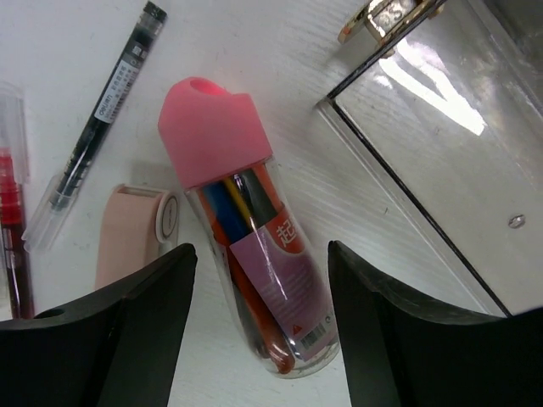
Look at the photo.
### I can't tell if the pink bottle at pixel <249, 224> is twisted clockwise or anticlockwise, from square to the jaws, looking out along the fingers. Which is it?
Anticlockwise

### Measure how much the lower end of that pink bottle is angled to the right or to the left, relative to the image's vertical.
Right by 22 degrees

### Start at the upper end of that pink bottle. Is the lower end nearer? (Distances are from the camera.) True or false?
False

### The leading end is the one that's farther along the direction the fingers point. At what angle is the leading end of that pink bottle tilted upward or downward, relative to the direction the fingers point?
Up by 48 degrees

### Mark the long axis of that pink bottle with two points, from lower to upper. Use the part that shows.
<310, 373> and <189, 77>

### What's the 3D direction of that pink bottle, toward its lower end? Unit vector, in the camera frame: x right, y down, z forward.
(0.37, 0.92, 0.13)

